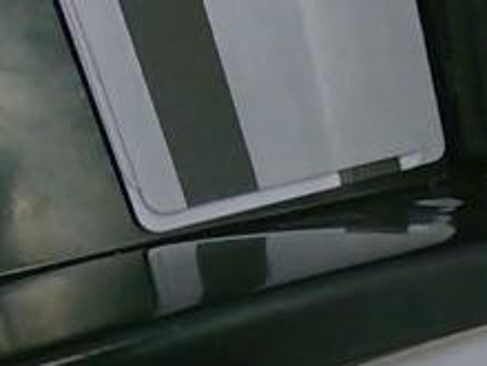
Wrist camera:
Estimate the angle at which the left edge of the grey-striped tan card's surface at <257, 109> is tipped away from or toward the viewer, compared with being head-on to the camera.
19° toward
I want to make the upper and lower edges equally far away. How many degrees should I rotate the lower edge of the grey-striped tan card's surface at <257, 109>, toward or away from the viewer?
Turn it 5° away from the viewer
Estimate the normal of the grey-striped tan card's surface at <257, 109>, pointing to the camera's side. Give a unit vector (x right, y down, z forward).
(0.30, -0.02, -0.95)
